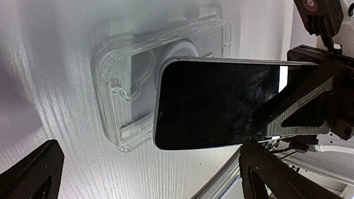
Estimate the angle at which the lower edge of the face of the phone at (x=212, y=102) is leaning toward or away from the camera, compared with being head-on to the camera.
23 degrees away from the camera.
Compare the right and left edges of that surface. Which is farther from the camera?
The right edge.
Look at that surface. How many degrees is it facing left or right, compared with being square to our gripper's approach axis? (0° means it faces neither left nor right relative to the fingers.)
4 degrees right.
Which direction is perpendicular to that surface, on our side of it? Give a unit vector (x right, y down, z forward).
x=0.18, y=0.36, z=-0.92
